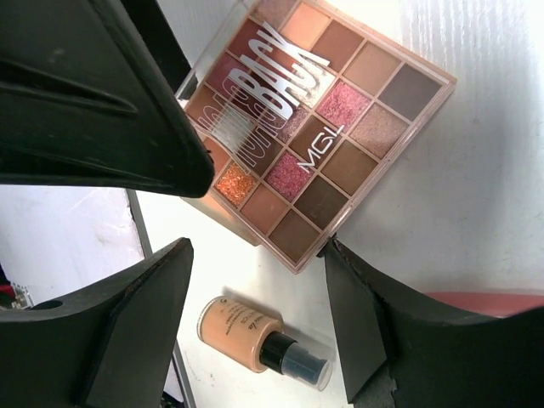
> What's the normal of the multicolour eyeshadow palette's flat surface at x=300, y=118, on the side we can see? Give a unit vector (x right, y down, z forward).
x=-0.36, y=-0.02, z=-0.93
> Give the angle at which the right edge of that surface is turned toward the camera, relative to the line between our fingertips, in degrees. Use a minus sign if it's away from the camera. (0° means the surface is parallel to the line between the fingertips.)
21
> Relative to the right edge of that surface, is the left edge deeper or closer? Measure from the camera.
deeper
